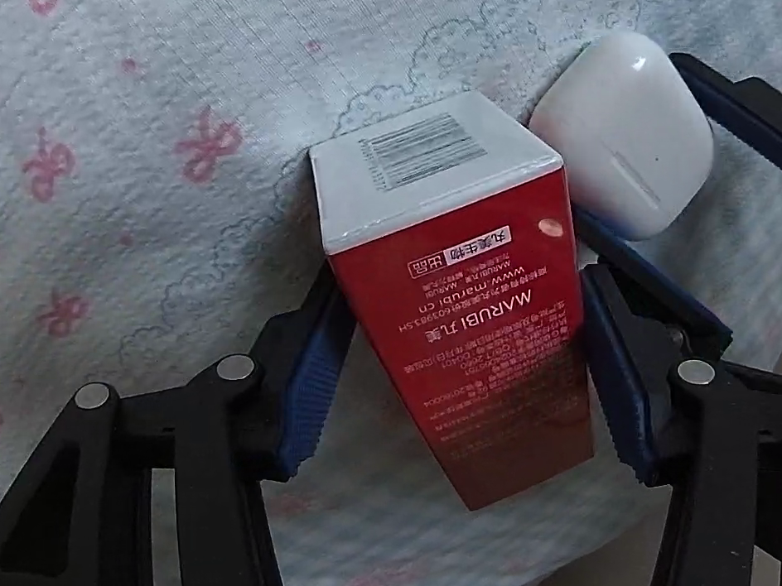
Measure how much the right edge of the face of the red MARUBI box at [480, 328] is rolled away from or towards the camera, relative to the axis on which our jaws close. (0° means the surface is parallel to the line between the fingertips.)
Away by 18 degrees
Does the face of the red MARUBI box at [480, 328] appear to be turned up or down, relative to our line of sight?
Down
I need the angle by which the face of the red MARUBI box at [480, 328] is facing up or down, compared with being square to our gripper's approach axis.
Down by 4 degrees
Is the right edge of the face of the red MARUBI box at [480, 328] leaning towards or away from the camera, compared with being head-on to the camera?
Away
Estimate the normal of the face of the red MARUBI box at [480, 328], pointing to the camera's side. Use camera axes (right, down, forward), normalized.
x=0.19, y=0.57, z=-0.80
